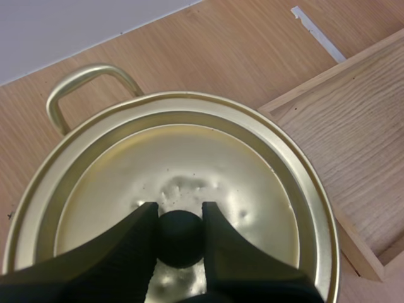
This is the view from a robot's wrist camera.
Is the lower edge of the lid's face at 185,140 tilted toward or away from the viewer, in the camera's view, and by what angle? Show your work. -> Normal (right, down, forward): x=0.05, y=-0.34, z=-0.94
Result: toward by 23 degrees
